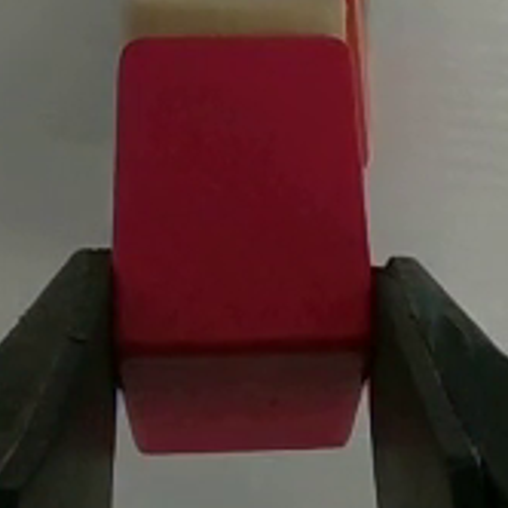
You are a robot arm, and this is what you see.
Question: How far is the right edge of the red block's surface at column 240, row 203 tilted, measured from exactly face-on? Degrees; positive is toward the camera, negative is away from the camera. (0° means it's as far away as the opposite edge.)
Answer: 2

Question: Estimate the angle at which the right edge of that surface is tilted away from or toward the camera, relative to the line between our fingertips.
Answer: 1 degree toward.

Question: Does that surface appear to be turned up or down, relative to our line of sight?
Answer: Up.

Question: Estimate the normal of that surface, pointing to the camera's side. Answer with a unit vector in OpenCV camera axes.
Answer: [-0.03, -0.37, -0.93]

